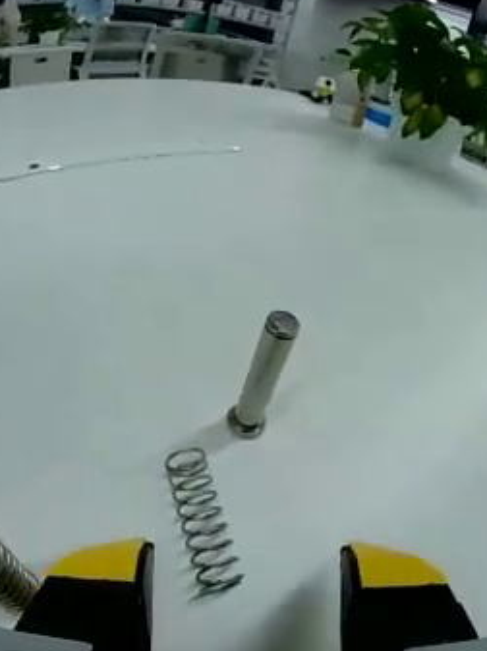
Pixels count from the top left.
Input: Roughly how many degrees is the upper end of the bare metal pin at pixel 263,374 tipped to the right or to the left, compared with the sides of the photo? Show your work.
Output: Ends: upper 286,311; lower 240,437
Result: 20° to the right
